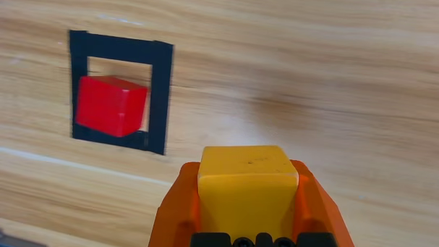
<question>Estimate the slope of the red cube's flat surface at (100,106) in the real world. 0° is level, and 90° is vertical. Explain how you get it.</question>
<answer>Normal (right, down, forward): (-0.21, 0.20, -0.96)
Up: (-0.21, 0.18, -0.96)
Result: 2 degrees</answer>
